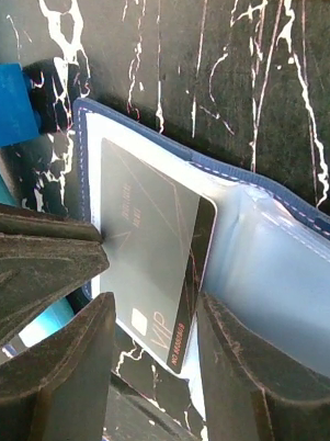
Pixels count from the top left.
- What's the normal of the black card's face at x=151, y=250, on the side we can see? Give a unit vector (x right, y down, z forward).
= (-0.71, 0.34, -0.62)
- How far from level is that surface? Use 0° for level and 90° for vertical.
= 2°.
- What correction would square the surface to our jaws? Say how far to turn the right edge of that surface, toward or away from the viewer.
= Turn it away from the viewer by 46°.
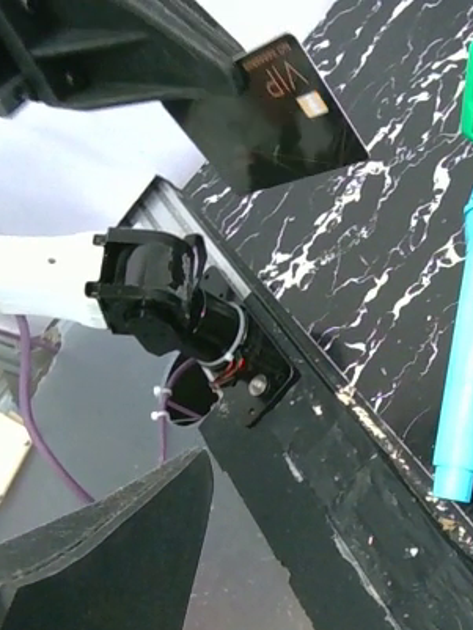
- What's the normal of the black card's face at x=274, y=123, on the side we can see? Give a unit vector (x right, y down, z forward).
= (-0.47, 0.75, -0.47)
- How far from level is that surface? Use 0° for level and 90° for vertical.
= 72°.
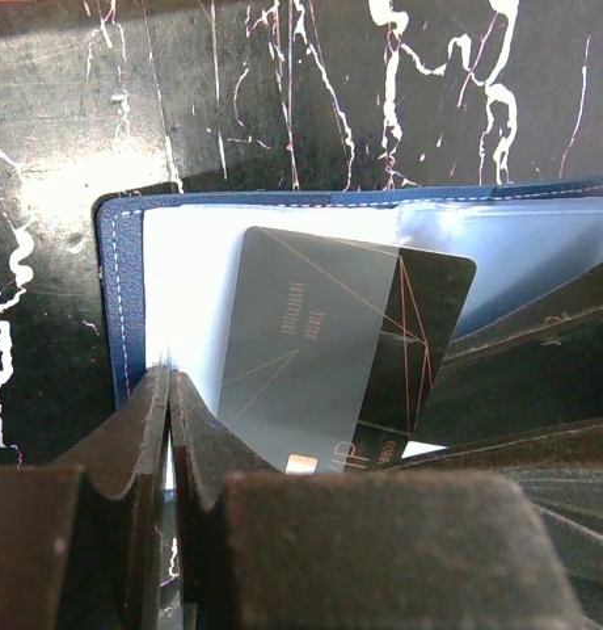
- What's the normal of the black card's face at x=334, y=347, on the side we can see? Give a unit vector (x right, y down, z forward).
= (-0.15, 0.43, -0.89)
